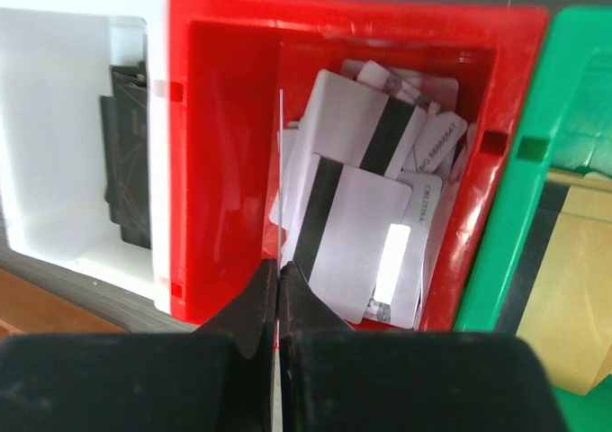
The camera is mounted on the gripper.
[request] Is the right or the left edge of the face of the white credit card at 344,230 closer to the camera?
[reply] right
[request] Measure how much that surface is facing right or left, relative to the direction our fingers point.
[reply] 25° left
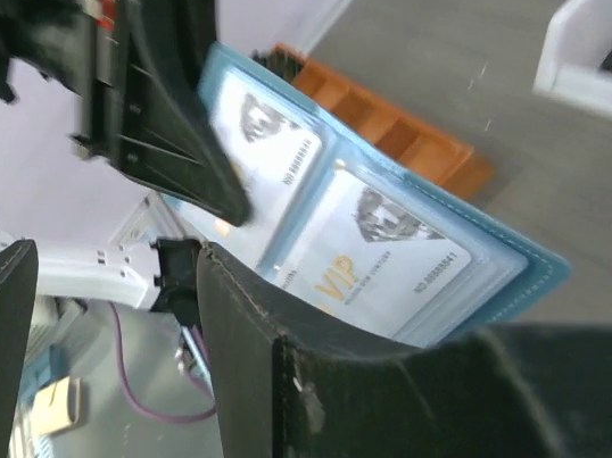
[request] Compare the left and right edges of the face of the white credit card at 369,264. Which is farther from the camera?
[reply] left
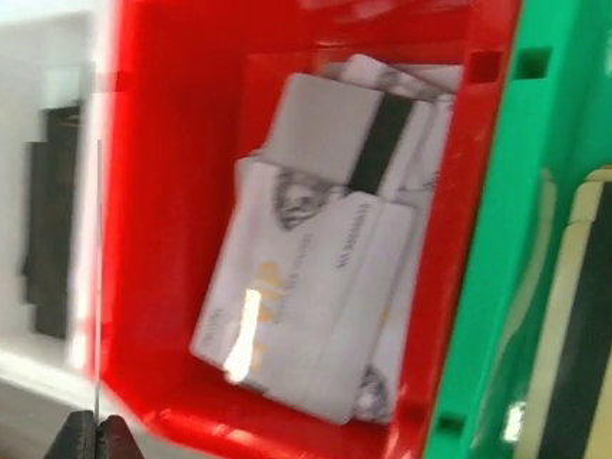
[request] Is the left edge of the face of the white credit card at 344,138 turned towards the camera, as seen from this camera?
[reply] no
